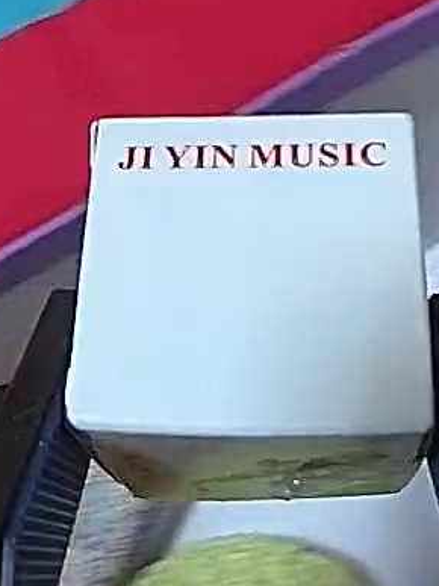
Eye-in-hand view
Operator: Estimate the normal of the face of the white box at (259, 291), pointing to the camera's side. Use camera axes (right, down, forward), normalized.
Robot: [-0.12, -0.32, -0.94]
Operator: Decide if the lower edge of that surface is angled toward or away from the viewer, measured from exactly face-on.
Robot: toward
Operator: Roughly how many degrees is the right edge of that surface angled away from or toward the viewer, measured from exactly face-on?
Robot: toward by 5°
